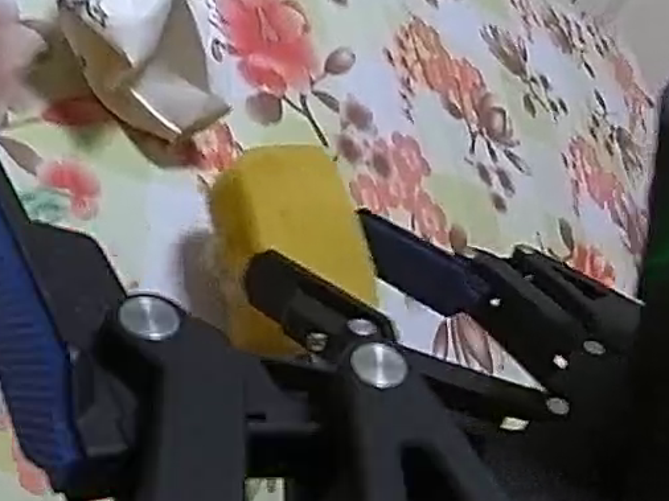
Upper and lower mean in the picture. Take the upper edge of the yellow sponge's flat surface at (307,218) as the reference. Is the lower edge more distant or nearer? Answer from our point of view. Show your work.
Normal (right, down, forward): (0.67, -0.38, -0.64)
Result: Nearer.
